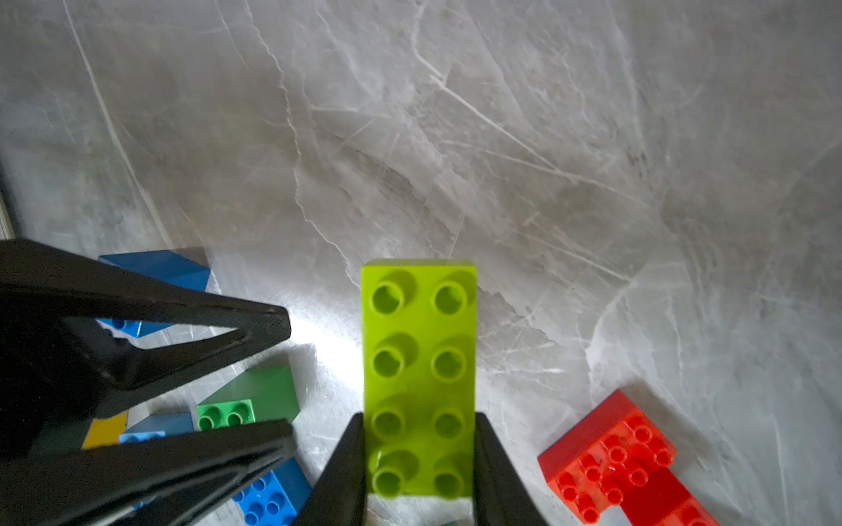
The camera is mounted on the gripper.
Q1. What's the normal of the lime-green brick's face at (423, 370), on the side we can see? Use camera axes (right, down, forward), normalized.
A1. x=-0.03, y=0.06, z=-1.00

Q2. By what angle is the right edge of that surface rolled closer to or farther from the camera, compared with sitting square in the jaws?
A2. 2 deg closer to the camera

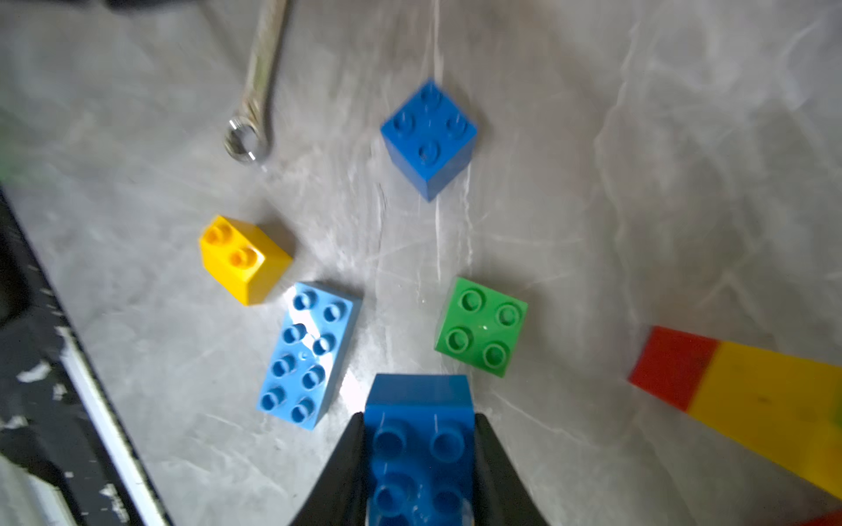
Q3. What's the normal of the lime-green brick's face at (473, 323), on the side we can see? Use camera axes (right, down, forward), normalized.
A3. x=-0.02, y=-0.06, z=-1.00

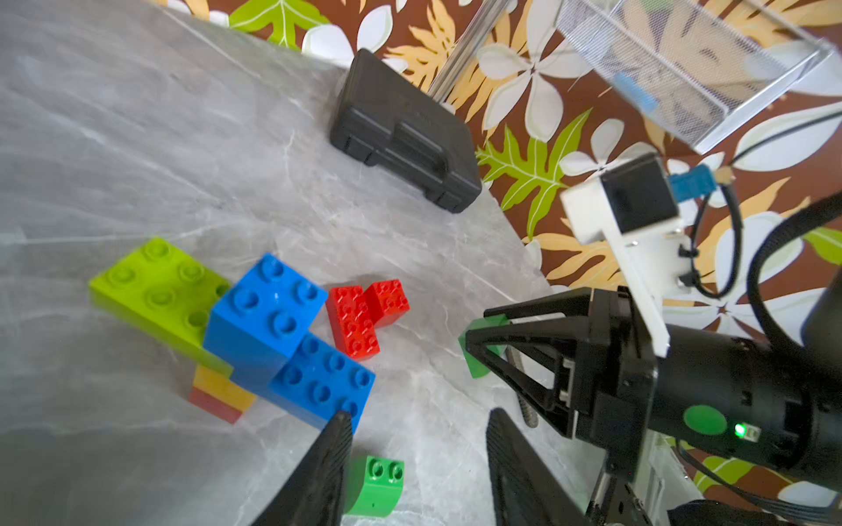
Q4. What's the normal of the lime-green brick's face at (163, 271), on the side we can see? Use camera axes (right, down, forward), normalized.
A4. x=0.54, y=-0.49, z=-0.68

